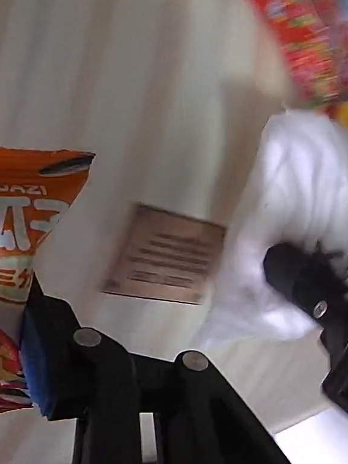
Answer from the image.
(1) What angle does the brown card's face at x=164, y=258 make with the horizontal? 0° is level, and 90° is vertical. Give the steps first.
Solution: Normal (right, down, forward): x=0.54, y=0.37, z=-0.76
Up: x=0.54, y=0.37, z=-0.76
Result: 0 degrees.
